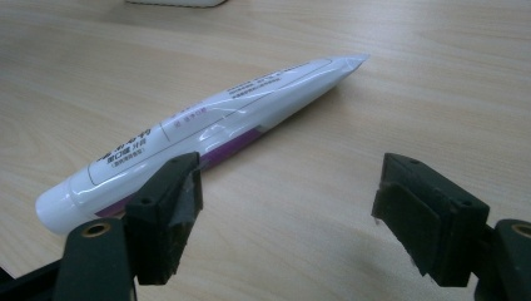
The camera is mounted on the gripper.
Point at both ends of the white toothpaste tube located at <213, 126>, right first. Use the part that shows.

<365, 52> and <36, 214>

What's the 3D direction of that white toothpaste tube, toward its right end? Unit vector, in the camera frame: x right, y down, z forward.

(0.88, -0.45, 0.11)

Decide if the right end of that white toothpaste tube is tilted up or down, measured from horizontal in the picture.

Up

